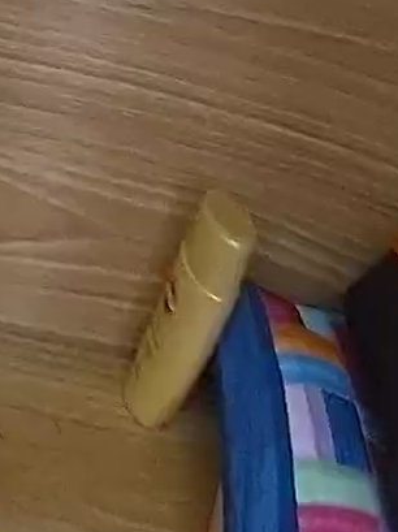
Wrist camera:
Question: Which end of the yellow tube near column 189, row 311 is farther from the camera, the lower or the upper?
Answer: lower

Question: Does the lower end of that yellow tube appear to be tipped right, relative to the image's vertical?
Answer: no

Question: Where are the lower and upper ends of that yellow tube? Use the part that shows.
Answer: column 137, row 424 and column 233, row 195

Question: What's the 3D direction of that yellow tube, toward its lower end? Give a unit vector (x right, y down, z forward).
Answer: [-0.34, 0.81, 0.48]

